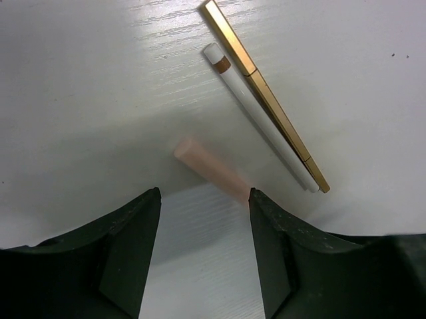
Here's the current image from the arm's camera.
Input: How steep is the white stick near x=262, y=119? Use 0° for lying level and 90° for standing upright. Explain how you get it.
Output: Ends: upper x=208, y=45; lower x=314, y=192
Axis, lower to upper (right, down, forward): (-0.60, -0.62, -0.51)
Up: (0.35, 0.39, -0.85)
Result: 1 degree.
